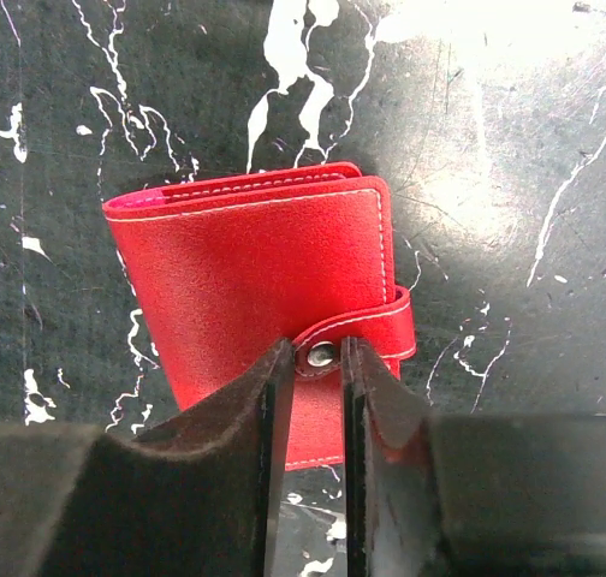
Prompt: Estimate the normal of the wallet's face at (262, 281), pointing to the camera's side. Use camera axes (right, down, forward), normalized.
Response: x=-0.01, y=0.46, z=-0.89

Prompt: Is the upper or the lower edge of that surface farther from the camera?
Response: Lower.

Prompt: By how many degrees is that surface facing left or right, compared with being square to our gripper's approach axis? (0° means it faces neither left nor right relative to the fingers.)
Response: 3° right.

